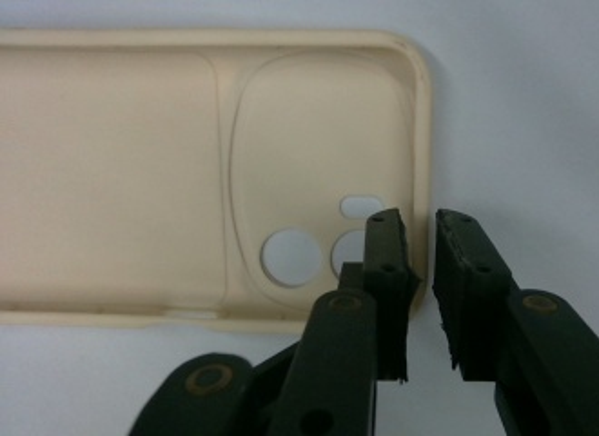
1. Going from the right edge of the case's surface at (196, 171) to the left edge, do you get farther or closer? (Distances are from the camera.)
Farther.
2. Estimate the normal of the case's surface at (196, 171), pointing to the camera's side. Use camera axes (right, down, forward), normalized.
x=-0.22, y=0.18, z=-0.96
